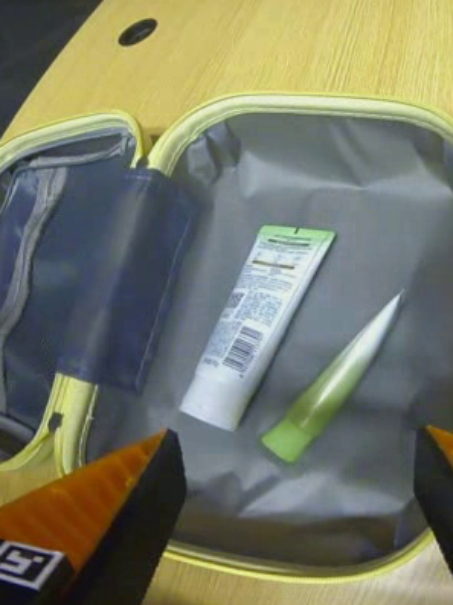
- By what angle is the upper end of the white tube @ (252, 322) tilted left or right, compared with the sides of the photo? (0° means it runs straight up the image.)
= Right by 23 deg.
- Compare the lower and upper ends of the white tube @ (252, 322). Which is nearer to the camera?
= The lower end.
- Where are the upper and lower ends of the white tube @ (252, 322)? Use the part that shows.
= (297, 219) and (208, 424)
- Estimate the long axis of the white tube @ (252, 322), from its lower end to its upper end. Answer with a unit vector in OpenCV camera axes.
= x=0.36, y=-0.88, z=0.29
